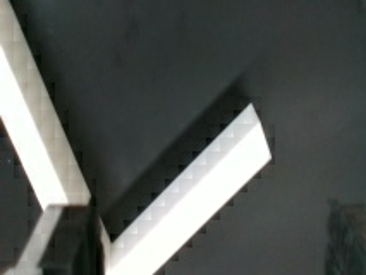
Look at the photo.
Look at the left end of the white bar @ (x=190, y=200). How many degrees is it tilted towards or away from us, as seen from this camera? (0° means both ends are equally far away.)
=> away by 14°
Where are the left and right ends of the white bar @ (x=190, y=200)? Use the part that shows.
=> (x=110, y=272) and (x=264, y=134)
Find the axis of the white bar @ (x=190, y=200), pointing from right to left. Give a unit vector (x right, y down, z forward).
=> (-0.87, 0.45, 0.19)
